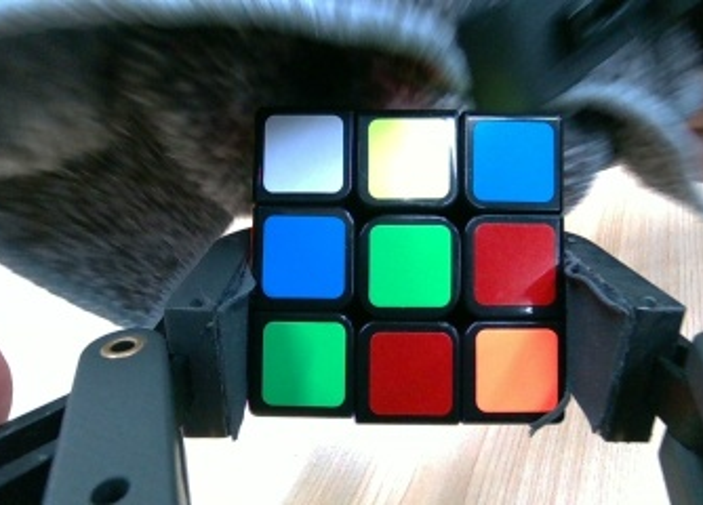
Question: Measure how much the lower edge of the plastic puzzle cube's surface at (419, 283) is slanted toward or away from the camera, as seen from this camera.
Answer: Away from the camera by 3°.

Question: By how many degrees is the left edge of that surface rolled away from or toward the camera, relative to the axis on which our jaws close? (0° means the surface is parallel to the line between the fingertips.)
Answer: Away from the camera by 1°.

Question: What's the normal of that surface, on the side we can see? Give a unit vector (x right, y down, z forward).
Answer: x=-0.02, y=-0.01, z=-1.00

